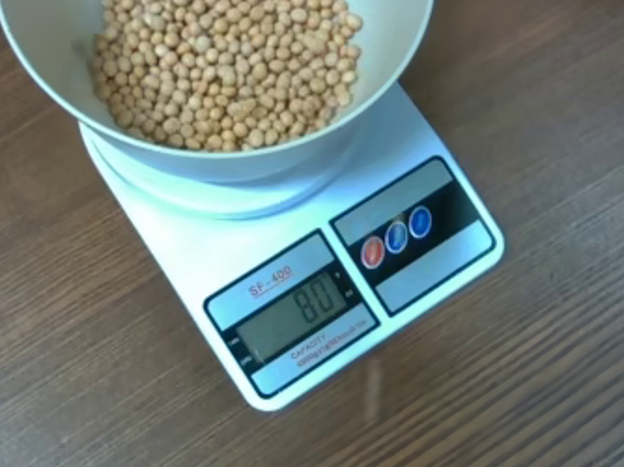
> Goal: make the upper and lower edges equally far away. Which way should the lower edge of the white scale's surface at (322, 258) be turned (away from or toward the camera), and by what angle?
Turn it 10 degrees away from the camera
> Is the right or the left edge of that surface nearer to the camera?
Left
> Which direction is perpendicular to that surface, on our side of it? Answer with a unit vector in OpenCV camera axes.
x=0.15, y=-0.21, z=-0.97
